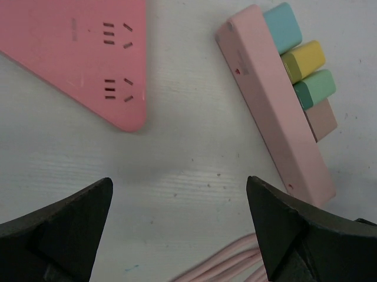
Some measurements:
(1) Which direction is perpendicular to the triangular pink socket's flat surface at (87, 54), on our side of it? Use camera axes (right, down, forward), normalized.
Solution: [0.39, 0.11, -0.91]
